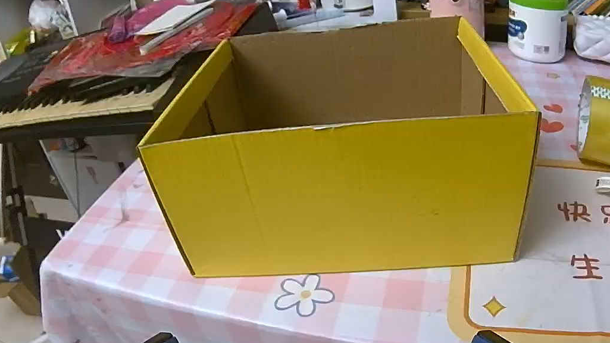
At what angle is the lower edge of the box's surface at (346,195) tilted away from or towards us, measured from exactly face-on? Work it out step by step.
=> Normal (right, down, forward): [-0.08, 0.57, -0.82]
Result: Away from us by 38 deg.
